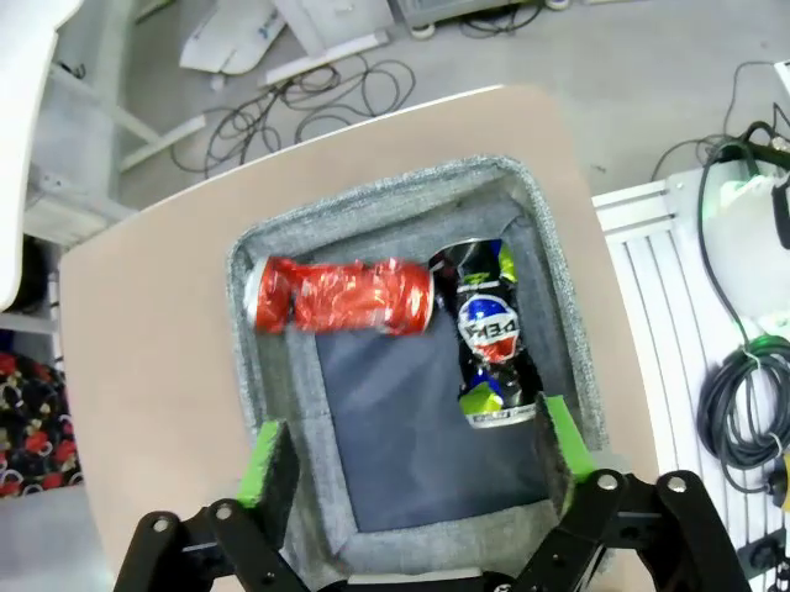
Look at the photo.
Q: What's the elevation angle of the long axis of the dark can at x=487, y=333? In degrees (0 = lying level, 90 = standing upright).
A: 0 degrees.
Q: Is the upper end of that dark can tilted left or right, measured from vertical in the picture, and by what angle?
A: Left by 14 degrees.
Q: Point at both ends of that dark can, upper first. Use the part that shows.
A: x=462, y=242 and x=509, y=424
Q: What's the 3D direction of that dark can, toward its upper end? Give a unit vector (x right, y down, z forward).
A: [-0.22, -0.95, 0.22]
